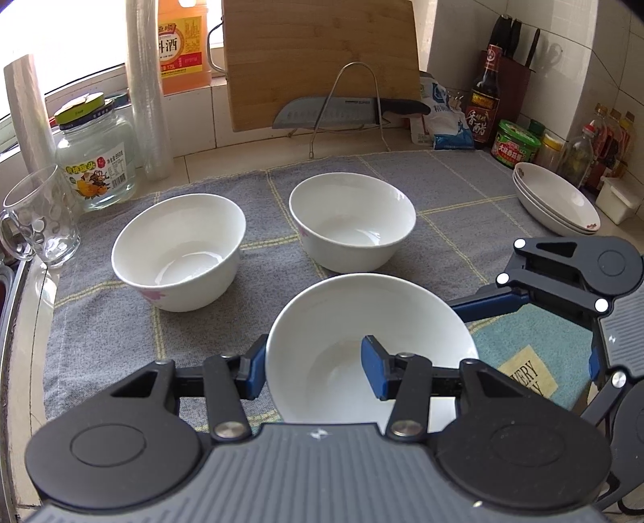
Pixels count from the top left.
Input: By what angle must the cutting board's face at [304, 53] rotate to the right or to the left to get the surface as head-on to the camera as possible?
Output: Turn it 27° left.
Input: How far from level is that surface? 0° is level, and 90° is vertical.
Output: 71°.
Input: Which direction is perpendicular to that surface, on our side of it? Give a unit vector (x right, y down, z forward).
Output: (0.49, 0.37, -0.79)
